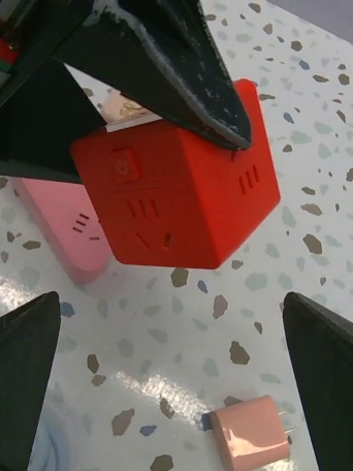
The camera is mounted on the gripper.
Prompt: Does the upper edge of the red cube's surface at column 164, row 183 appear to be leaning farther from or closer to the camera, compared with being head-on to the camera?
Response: Closer to the camera

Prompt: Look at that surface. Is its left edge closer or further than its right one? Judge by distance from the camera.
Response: Further

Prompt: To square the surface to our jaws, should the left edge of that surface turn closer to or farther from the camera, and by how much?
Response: Turn it closer to the camera by 31 degrees

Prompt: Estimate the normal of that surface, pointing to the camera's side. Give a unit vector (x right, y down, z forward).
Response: [-0.51, 0.46, -0.72]

